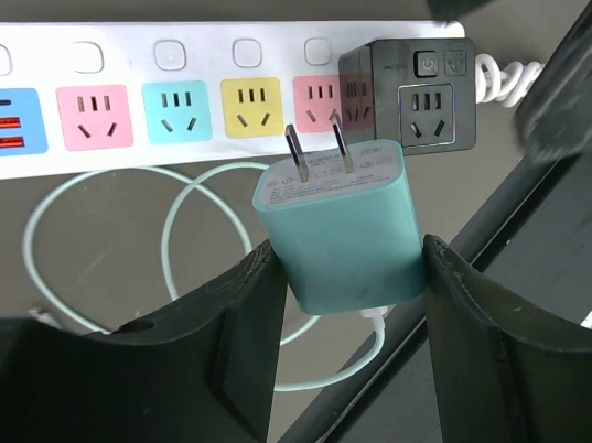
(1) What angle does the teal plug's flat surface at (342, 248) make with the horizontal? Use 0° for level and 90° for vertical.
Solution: 30°.
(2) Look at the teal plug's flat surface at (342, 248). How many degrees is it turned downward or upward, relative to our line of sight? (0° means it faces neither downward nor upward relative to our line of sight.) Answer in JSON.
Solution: {"direction": "down", "degrees": 41}
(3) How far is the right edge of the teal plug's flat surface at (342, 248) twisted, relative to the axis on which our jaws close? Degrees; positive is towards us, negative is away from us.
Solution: 0
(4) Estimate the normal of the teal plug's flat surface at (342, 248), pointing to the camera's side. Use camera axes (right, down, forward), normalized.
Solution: (-0.12, 0.61, -0.78)
